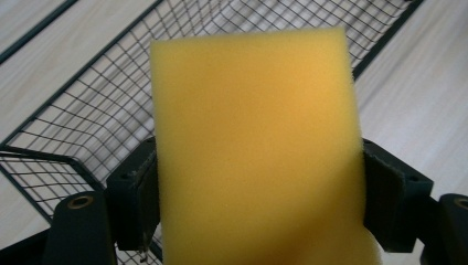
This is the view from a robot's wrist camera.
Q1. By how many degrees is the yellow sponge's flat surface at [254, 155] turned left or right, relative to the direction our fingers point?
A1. 1° right.

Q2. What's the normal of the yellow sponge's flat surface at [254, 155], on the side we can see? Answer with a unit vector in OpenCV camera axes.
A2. [0.02, -0.05, -1.00]

